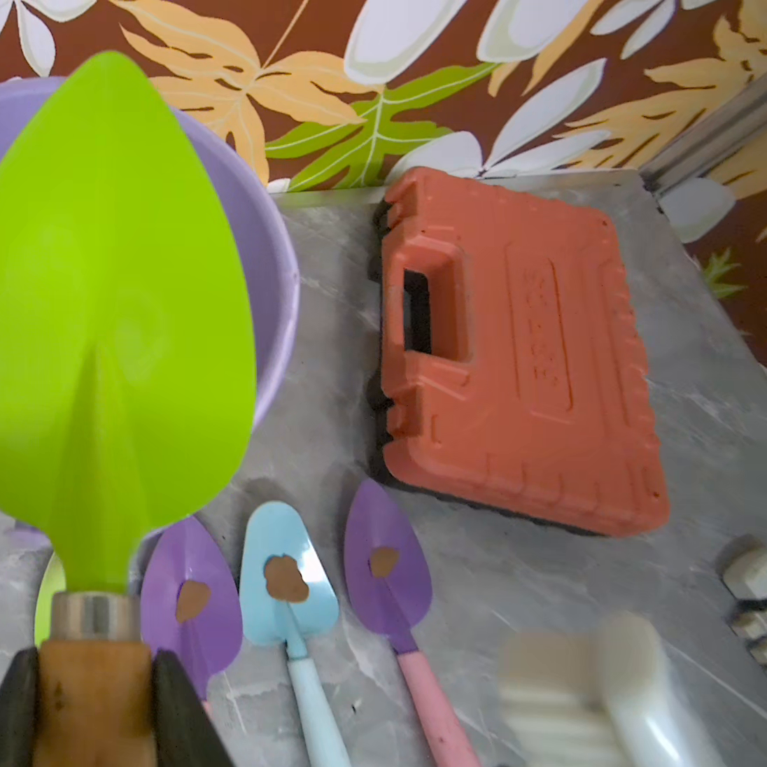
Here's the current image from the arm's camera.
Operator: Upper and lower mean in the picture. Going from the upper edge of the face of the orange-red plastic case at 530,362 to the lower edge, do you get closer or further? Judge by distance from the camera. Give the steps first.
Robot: Normal (right, down, forward): [0.55, -0.38, -0.74]
Result: closer
